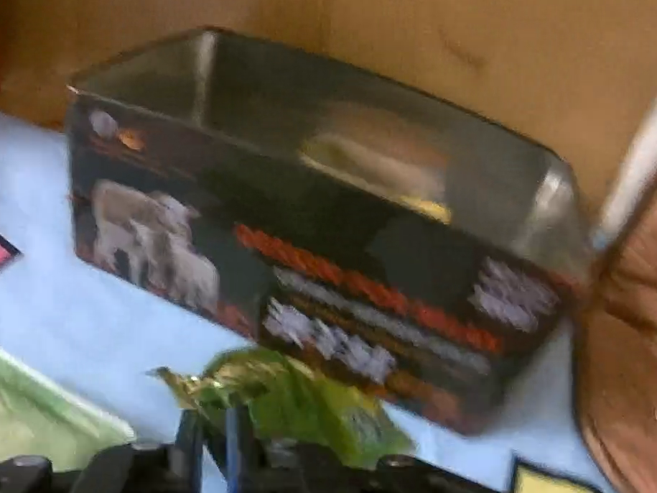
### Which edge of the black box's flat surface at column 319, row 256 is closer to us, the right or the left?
The right edge.

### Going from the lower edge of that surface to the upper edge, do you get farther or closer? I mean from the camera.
Closer.

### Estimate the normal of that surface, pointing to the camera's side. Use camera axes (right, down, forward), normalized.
(-0.31, 0.47, -0.83)

